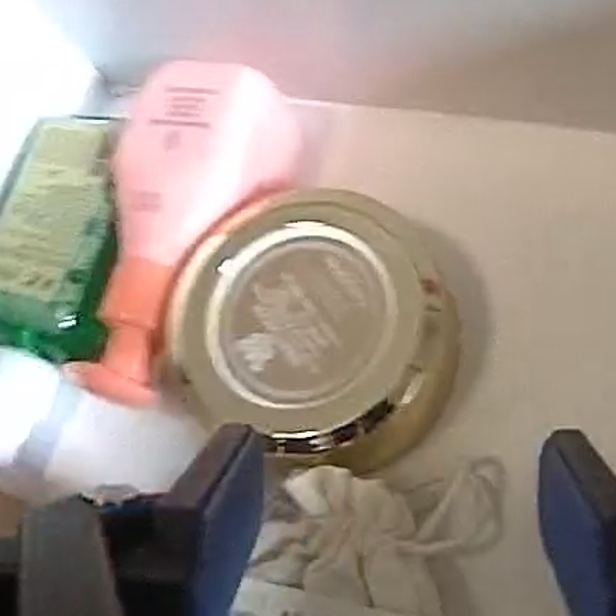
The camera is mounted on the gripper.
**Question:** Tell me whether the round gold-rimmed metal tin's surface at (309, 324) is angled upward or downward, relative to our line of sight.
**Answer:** up

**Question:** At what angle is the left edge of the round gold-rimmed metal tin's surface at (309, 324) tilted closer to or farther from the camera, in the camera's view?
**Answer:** 19° farther

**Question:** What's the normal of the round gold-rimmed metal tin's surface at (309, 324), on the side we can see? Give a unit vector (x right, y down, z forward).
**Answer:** x=-0.30, y=-0.36, z=-0.88

